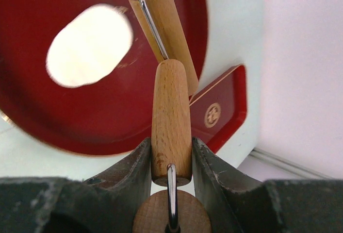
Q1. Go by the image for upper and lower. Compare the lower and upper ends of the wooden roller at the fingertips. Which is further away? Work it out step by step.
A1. Ends: upper (x=168, y=59); lower (x=173, y=185)
Axis, lower to upper (right, down, forward): x=-0.04, y=-0.85, z=0.53
Result: the upper end

